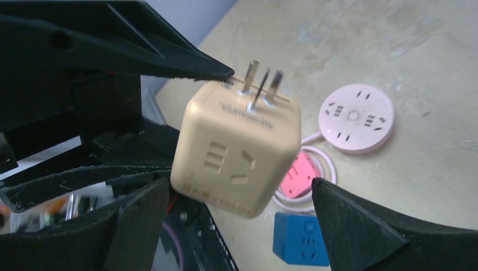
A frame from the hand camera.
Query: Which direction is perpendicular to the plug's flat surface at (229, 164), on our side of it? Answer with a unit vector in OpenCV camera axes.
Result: [-0.18, 0.47, -0.86]
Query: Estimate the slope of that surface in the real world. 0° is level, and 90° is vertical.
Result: 49°
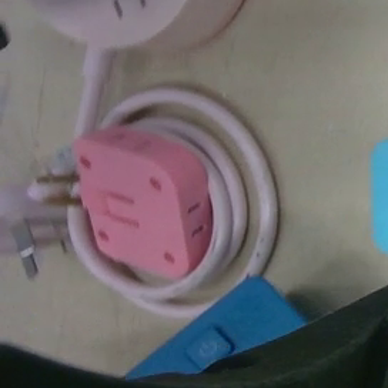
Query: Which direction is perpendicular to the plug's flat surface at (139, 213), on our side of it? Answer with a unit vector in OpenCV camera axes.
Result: [-0.71, 0.39, -0.59]
